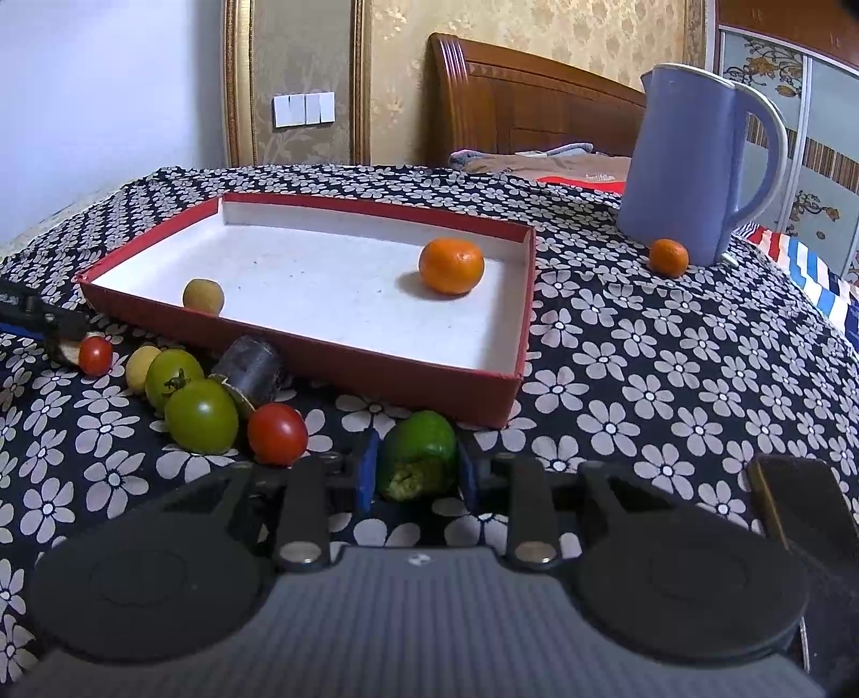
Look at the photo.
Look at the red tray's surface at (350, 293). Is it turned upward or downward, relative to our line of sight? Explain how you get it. Normal (right, down, forward): x=0.05, y=-0.77, z=-0.63
Result: up
